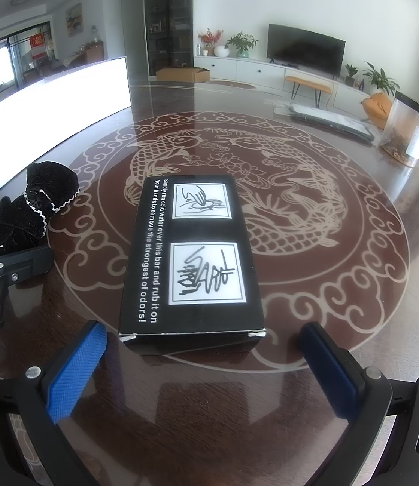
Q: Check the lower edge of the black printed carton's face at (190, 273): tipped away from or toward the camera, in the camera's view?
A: Toward the camera
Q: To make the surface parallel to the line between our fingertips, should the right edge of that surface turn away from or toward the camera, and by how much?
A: 0 degrees
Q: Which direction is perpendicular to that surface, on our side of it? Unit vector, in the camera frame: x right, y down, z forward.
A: [0.03, -0.64, -0.77]
